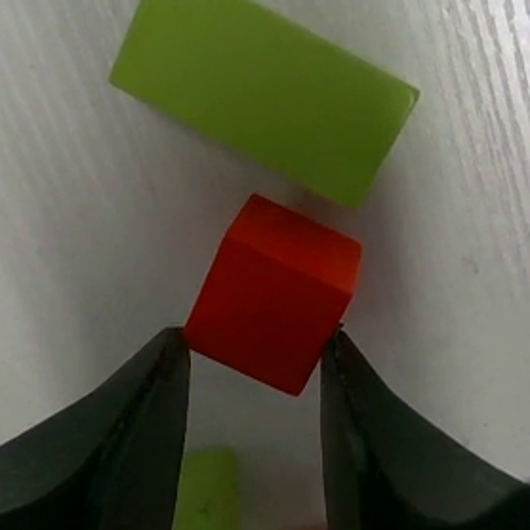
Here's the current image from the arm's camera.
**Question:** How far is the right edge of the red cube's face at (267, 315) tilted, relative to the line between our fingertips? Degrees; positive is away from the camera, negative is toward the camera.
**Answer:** -6

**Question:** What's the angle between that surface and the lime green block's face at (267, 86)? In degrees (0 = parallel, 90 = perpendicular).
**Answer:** 3°

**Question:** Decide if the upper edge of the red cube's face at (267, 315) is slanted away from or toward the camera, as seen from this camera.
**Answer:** Toward

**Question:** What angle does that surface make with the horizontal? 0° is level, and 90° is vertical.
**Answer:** 1°

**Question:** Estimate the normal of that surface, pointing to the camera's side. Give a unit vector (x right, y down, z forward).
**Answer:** [-0.14, 0.26, -0.95]

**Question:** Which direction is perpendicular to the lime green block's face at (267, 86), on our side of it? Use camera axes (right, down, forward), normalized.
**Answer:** [-0.16, 0.30, -0.94]

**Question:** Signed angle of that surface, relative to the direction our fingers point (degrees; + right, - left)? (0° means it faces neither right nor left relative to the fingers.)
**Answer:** -9

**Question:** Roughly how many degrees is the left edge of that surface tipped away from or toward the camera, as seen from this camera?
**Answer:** 9° away

